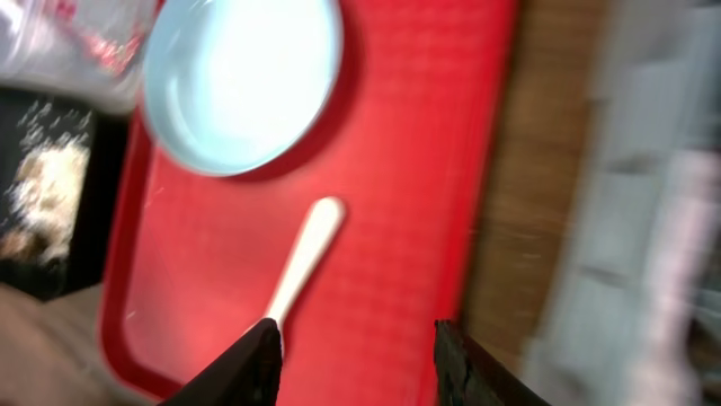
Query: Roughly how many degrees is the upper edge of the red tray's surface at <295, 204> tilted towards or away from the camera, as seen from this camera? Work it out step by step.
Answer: Normal (right, down, forward): [-0.31, -0.05, -0.95]
Result: 3 degrees away from the camera
